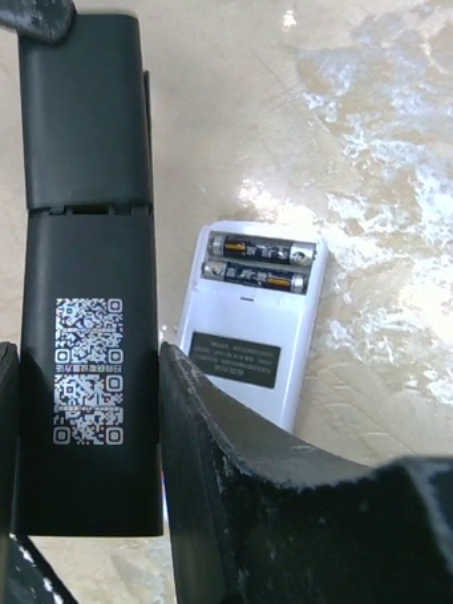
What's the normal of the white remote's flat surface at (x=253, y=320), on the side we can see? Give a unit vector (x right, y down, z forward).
(-0.22, -0.23, -0.95)
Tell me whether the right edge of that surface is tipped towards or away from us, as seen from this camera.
Towards
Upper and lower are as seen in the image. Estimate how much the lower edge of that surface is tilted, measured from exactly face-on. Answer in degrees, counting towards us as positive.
12
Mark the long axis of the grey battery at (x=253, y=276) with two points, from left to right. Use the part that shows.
(x=203, y=267) and (x=306, y=284)
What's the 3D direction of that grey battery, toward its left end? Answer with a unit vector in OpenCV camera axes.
(-0.94, -0.19, 0.28)
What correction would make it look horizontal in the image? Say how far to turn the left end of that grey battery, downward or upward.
Turn it 9 deg down
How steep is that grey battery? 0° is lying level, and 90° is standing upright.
1 deg
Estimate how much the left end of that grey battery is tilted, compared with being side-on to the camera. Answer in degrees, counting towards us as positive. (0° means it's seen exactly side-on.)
-14
